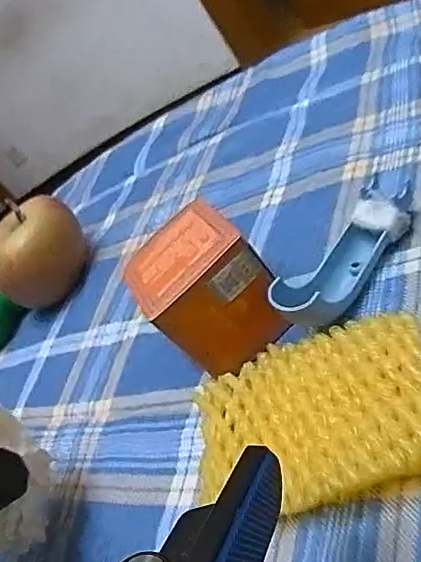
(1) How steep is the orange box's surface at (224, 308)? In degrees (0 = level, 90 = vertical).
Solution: 85°
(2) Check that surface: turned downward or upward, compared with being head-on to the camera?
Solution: Downward
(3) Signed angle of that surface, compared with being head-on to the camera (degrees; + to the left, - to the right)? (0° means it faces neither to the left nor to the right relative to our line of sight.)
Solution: -21
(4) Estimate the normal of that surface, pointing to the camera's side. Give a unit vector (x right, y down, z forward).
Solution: [0.31, 0.32, -0.89]
